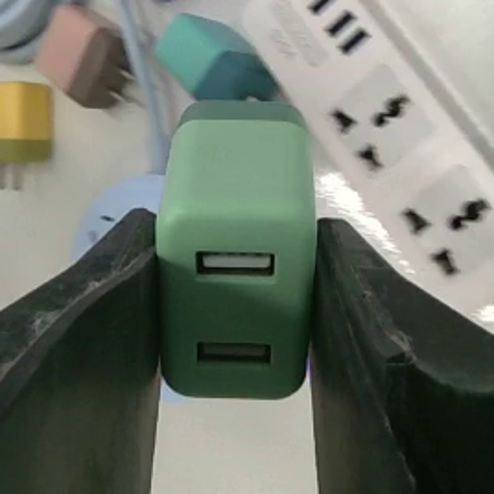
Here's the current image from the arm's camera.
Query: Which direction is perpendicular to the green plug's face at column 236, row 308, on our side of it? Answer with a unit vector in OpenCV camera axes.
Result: x=-0.04, y=0.55, z=-0.83
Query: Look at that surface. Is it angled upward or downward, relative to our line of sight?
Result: Down.
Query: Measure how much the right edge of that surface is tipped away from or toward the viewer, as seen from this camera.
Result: Toward by 4°.
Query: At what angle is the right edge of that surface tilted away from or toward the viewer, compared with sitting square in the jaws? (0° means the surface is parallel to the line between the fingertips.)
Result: Toward by 2°.
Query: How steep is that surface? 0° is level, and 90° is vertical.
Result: 36°.
